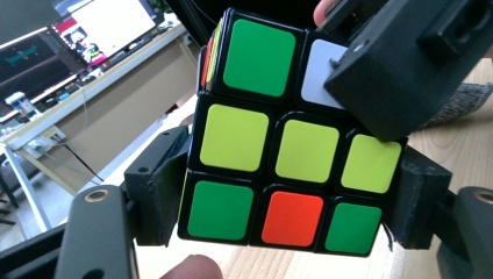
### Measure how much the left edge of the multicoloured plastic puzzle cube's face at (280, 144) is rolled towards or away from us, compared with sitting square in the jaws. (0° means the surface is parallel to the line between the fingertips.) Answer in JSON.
{"direction": "towards", "degrees": 1}

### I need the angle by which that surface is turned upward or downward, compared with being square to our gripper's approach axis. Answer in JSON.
{"direction": "up", "degrees": 4}

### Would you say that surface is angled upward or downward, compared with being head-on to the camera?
Down

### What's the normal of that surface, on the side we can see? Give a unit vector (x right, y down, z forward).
x=0.03, y=0.24, z=-0.97

